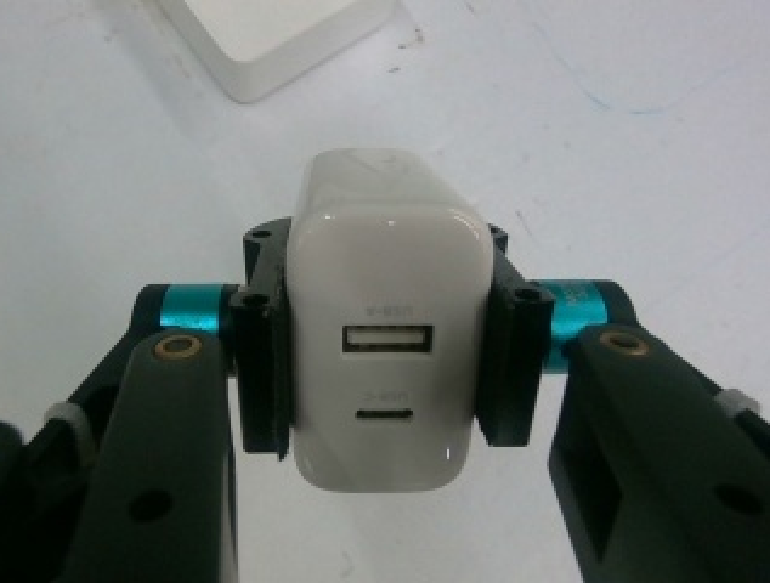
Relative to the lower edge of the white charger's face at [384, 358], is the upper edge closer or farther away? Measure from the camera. Closer
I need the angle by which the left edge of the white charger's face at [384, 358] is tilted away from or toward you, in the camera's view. Toward me by 7°
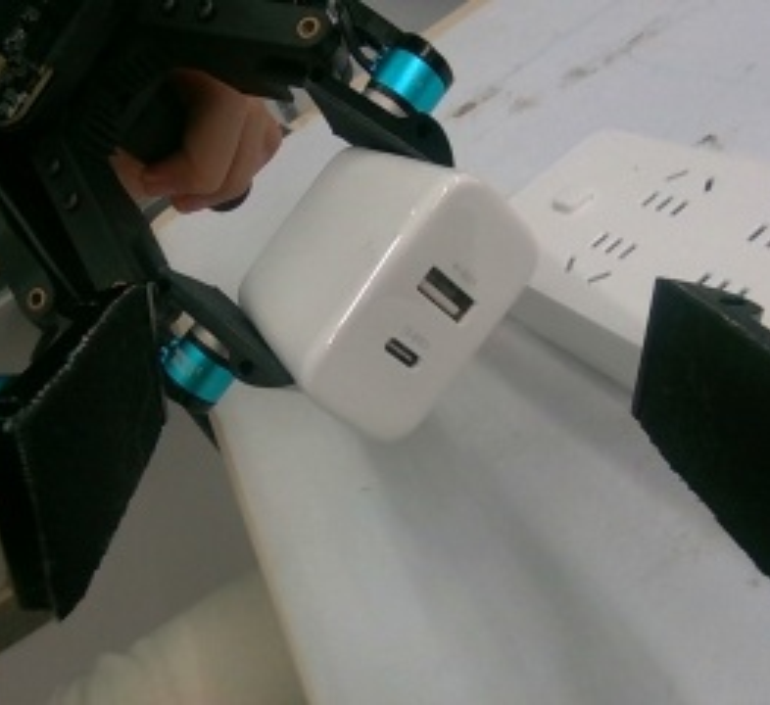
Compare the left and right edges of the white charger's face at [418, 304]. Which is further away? The right edge
